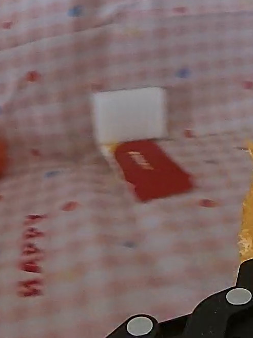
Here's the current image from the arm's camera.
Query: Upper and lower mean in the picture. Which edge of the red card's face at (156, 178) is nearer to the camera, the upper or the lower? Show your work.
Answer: Normal (right, down, forward): (-0.02, -0.87, -0.48)
Result: lower
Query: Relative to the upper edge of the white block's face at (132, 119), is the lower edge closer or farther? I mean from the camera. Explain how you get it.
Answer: Normal (right, down, forward): (0.17, 0.33, -0.93)
Result: farther
